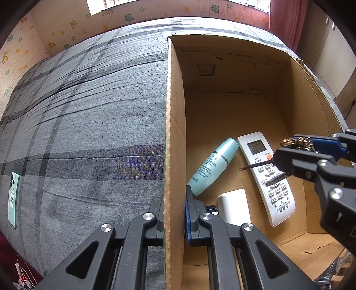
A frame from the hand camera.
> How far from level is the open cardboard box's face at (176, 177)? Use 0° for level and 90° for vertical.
77 degrees
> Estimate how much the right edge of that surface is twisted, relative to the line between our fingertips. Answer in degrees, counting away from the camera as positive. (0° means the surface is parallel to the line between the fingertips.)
72
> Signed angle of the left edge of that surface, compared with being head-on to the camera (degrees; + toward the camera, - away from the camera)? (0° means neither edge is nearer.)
74
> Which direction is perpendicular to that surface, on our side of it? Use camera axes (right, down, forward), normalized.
x=0.96, y=-0.13, z=-0.25
